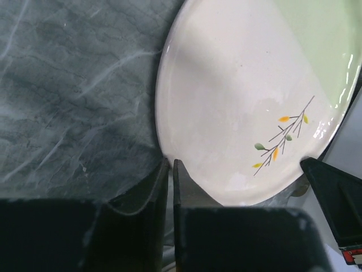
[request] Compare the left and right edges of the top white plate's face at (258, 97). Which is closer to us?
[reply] Left
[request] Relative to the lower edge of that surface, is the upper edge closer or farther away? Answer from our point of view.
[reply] Closer
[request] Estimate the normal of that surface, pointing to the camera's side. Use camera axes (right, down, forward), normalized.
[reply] (0.45, 0.35, -0.82)
